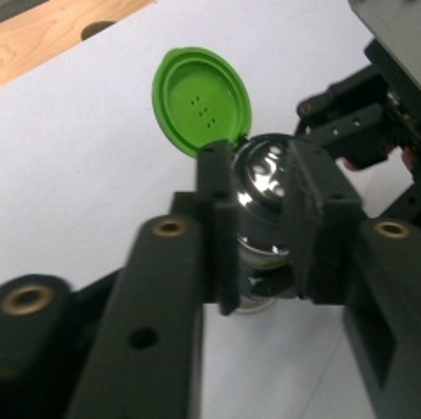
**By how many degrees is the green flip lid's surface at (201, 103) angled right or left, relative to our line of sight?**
Right by 12 degrees

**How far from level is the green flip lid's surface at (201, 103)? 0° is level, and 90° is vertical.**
40 degrees

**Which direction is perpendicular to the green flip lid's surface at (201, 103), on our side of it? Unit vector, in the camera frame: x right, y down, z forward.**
(0.22, 0.11, -0.97)

